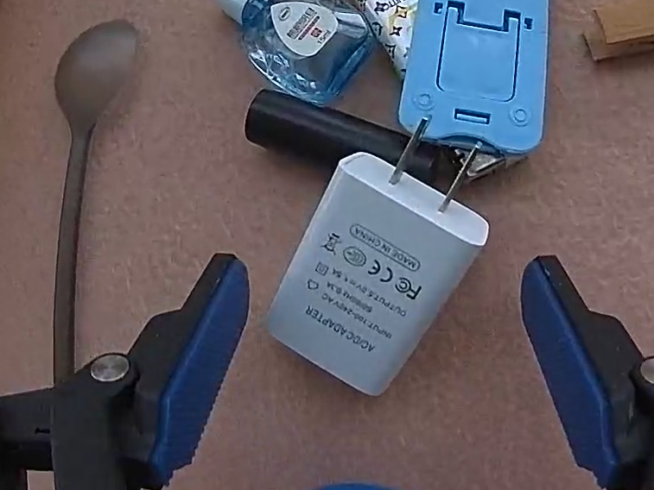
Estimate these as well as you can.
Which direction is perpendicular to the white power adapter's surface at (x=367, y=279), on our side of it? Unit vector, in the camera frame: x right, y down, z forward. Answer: [-0.34, 0.28, -0.89]
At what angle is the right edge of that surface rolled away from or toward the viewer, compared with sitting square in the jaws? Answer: 14° toward
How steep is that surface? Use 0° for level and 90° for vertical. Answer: 21°
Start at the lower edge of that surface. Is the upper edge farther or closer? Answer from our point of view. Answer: closer
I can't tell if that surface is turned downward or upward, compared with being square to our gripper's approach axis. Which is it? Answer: up
